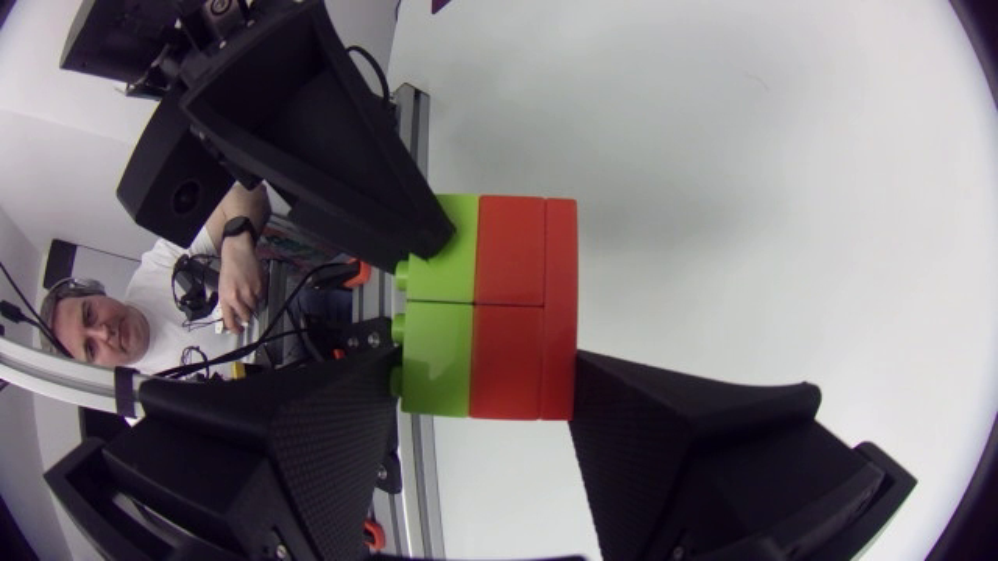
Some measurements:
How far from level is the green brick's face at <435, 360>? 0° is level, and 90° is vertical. 39°
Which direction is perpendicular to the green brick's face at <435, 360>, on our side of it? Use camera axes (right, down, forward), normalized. (-0.02, -0.14, -0.99)
